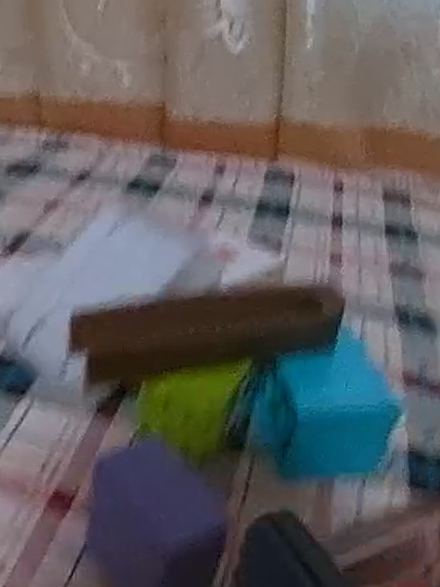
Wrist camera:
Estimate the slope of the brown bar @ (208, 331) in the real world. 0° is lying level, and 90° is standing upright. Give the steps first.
Ends: right (344, 309); left (70, 352)
Axis, left to right (right, down, forward): x=0.91, y=-0.13, z=0.39
Up: x=0.13, y=-0.87, z=-0.48
Result: 2°
